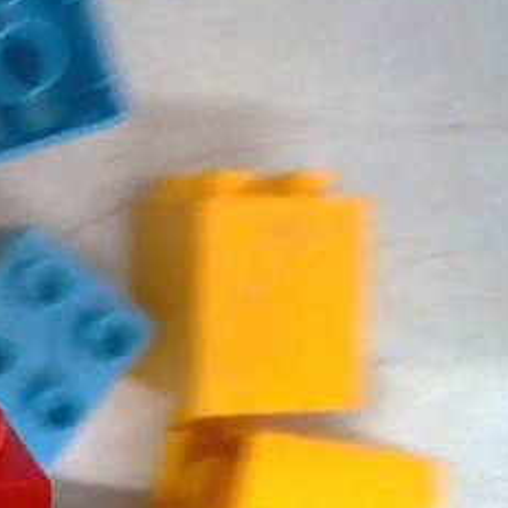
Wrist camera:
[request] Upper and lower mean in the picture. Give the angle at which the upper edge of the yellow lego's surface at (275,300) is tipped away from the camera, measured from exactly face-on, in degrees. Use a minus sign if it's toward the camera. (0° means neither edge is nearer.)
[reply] -6
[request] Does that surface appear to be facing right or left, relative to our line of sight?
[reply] Right
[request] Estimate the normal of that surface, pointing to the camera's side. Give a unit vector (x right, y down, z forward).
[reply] x=0.51, y=0.04, z=-0.86
